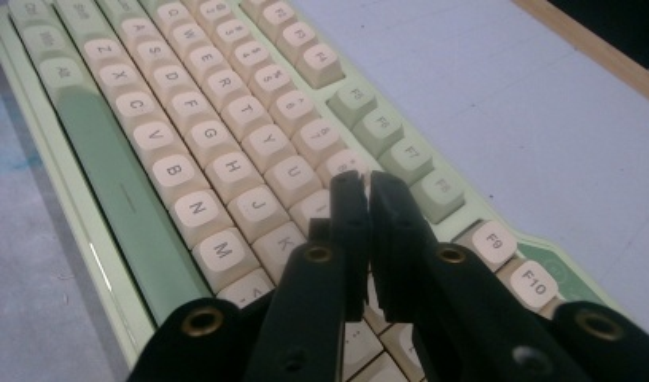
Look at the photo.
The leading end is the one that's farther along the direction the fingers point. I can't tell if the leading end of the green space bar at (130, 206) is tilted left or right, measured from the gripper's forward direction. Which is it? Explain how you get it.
Ends: upper (70, 88); lower (184, 310)
Axis, lower to upper (right, down, forward): (-0.58, -0.73, 0.36)
Fingers: (0.03, -0.31, 0.95)
Result: left
